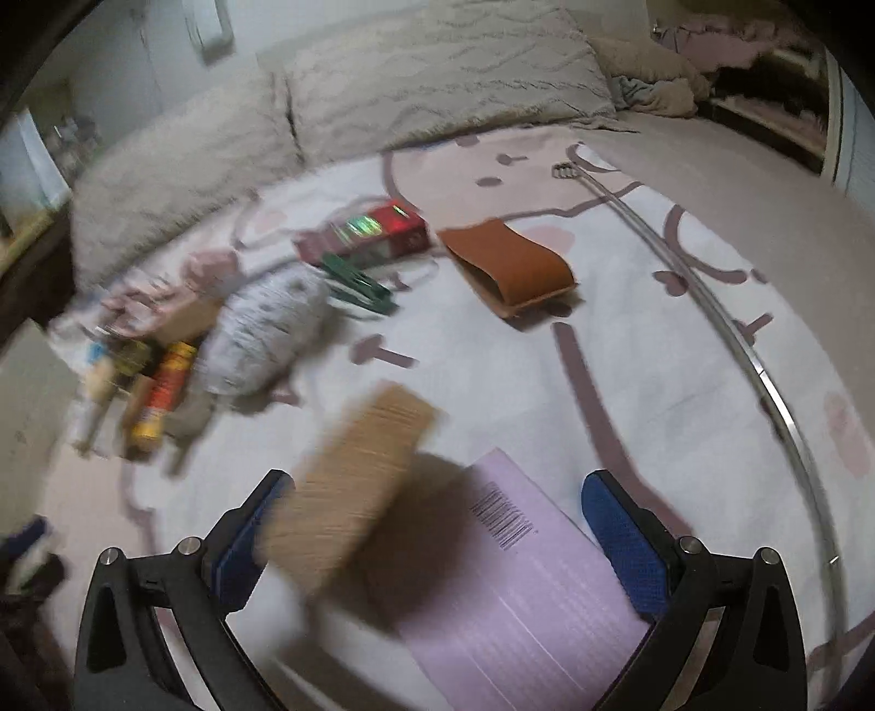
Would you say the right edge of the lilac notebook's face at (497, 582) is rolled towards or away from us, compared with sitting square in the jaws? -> towards
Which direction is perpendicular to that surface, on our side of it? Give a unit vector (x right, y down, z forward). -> (-0.22, -0.67, -0.71)
